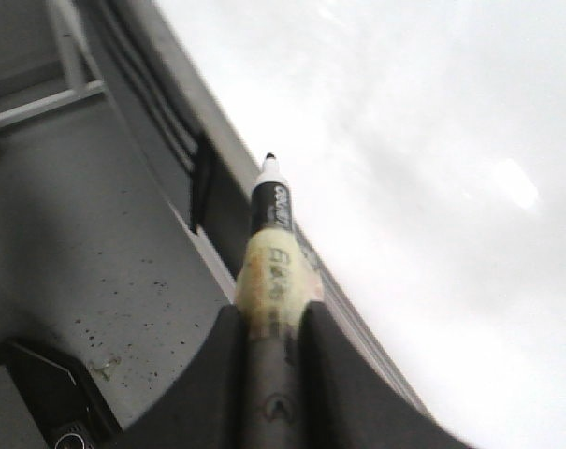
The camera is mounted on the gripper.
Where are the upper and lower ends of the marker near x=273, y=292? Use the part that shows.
x=273, y=153 and x=272, y=448
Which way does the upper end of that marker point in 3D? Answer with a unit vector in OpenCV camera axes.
x=-0.02, y=-0.56, z=0.83
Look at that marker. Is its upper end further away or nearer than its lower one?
further away
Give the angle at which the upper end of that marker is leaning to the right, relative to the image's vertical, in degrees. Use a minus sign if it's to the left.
0
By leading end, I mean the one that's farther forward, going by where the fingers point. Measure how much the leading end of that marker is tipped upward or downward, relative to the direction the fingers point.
12 degrees upward
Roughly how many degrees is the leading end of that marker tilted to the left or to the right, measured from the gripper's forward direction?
2 degrees to the right
